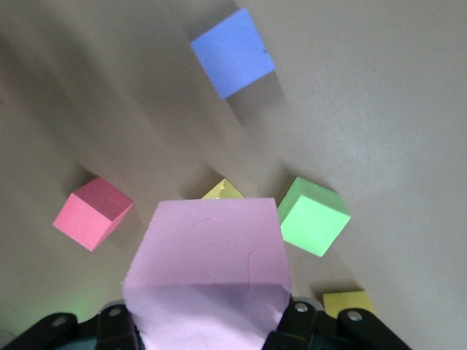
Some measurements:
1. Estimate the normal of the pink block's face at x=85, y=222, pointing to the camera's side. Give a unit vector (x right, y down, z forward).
[-0.11, 0.34, -0.93]
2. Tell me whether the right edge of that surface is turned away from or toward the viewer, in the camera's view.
Toward.
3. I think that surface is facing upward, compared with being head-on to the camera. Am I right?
No.
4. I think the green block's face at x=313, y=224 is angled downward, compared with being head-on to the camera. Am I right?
Yes.
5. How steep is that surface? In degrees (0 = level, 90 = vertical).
1 deg.
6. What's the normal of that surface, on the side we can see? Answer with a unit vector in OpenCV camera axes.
[-0.16, 0.34, -0.93]
